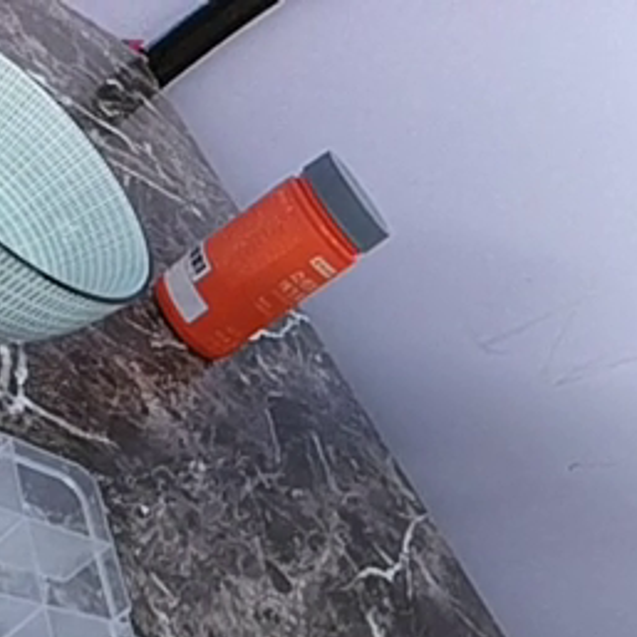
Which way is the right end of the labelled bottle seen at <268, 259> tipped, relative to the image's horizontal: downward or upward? Up
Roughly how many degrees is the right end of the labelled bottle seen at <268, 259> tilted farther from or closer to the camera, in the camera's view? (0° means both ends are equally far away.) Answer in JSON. {"direction": "closer", "degrees": 11}
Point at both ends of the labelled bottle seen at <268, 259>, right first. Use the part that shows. <363, 192> and <175, 330>
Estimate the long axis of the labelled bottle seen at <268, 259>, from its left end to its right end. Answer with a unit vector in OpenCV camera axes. (0.80, -0.57, -0.18)
